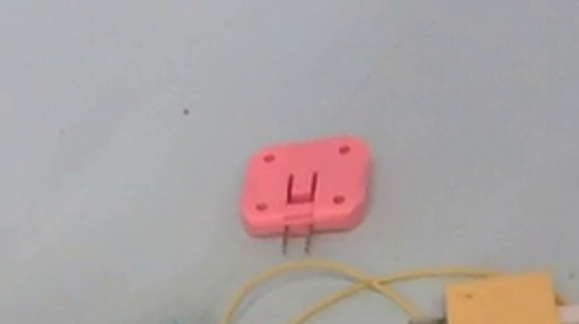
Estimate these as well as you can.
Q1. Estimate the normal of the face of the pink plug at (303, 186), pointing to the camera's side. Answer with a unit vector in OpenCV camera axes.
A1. x=-0.17, y=-0.69, z=-0.70

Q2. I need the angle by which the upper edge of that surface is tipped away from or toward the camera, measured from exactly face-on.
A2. Away from the camera by 43°

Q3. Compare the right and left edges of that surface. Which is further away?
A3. The left edge

